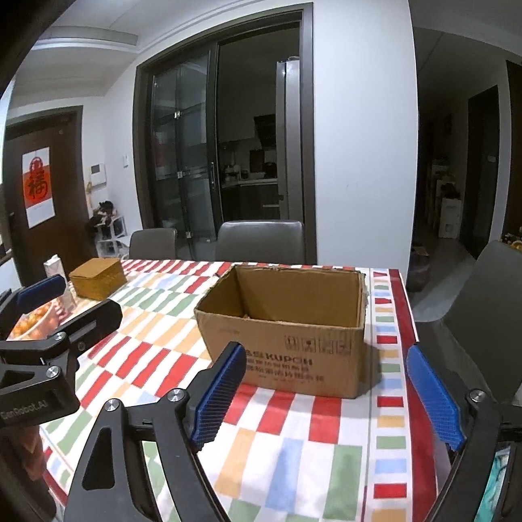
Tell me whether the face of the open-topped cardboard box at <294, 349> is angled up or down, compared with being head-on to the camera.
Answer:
down
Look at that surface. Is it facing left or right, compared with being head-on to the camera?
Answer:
left
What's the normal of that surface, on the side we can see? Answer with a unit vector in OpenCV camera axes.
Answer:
[-0.36, 0.44, -0.82]
